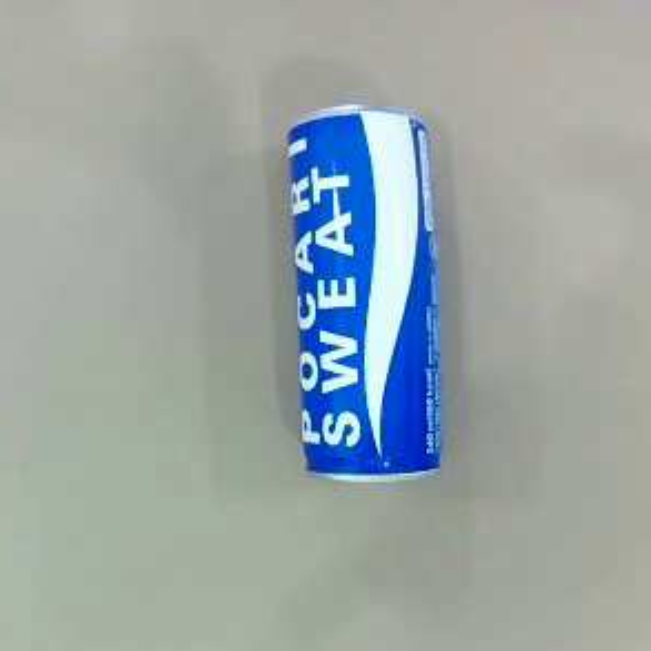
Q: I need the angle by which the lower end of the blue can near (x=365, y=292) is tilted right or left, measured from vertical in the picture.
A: right by 2 deg
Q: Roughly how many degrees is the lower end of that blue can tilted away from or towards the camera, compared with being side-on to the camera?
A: towards by 6 deg
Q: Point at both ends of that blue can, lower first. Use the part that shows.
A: (x=368, y=479) and (x=355, y=105)
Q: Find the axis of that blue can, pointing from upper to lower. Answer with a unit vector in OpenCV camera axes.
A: [0.02, 1.00, -0.06]
